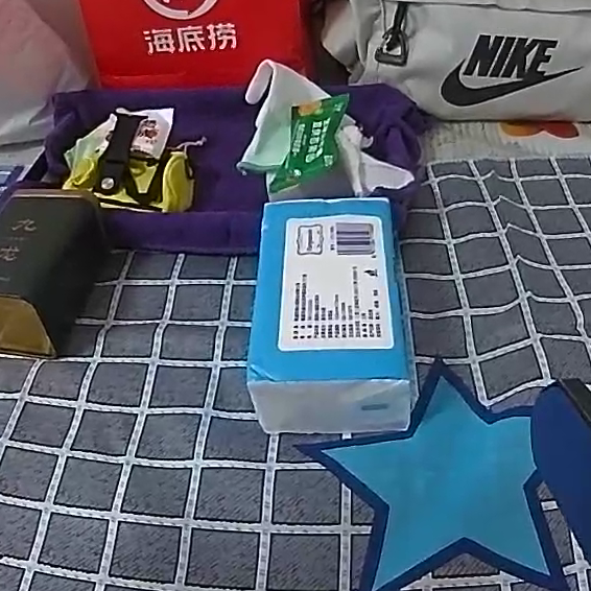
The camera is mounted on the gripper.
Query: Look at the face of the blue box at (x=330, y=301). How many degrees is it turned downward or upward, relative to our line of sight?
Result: Upward by 42 degrees
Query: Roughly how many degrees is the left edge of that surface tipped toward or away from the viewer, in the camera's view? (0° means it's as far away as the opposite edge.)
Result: Away from the viewer by 2 degrees
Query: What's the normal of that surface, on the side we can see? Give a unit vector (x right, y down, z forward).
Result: [-0.07, -0.68, -0.73]
